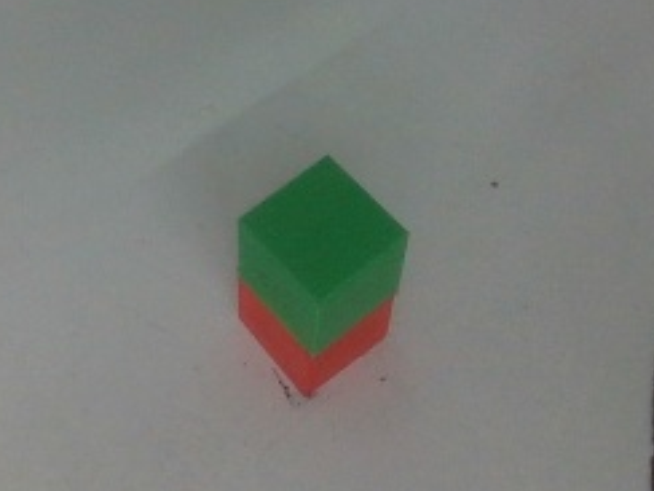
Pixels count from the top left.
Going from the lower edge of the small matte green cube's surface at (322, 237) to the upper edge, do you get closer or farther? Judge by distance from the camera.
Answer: Farther.
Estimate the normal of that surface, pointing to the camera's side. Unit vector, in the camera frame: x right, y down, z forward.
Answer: x=0.02, y=-0.45, z=-0.89
